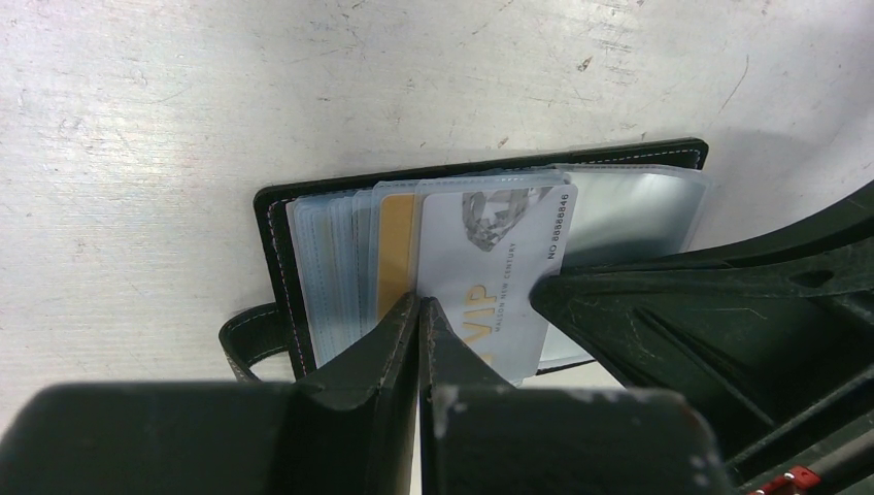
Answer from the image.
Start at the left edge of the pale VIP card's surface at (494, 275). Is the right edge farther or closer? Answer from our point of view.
Farther
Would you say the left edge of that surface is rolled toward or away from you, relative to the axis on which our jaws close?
Toward me
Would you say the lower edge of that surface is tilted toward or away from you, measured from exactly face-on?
Away from me
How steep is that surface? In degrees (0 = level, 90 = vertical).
1 degree
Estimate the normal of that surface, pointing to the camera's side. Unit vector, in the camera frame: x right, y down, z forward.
[0.29, 0.50, -0.81]
